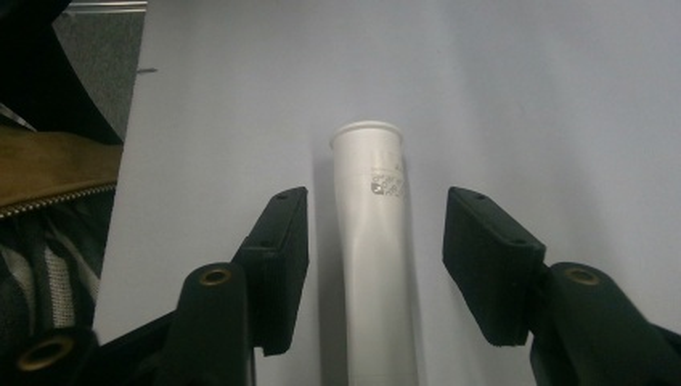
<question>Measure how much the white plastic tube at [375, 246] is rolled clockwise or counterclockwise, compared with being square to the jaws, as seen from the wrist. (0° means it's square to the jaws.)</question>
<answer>counterclockwise by 2 deg</answer>
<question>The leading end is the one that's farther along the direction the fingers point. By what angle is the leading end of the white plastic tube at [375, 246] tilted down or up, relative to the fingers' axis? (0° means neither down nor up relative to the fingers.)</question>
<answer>up by 56 deg</answer>
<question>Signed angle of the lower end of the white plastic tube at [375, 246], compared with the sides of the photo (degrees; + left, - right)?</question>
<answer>-3</answer>
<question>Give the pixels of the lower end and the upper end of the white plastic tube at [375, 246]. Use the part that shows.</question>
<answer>[383, 385] and [368, 121]</answer>
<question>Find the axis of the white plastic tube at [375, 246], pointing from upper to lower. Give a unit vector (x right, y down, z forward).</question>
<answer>(0.03, 0.96, -0.27)</answer>
